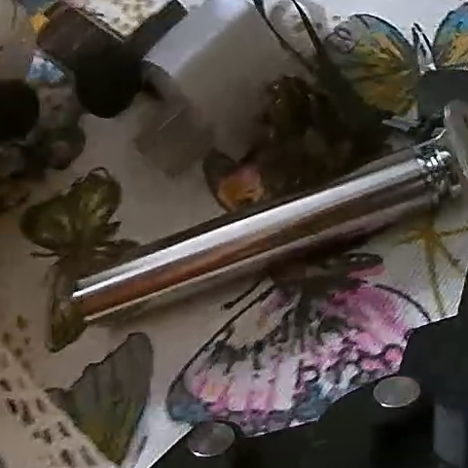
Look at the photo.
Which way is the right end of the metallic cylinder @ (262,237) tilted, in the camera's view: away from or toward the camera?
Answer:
toward
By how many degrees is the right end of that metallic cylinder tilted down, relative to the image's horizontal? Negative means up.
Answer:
-19
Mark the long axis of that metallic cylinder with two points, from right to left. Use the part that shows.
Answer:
(456,168) and (72,303)
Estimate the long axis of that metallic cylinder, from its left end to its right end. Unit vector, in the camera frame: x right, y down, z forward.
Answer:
[0.92, -0.32, -0.24]
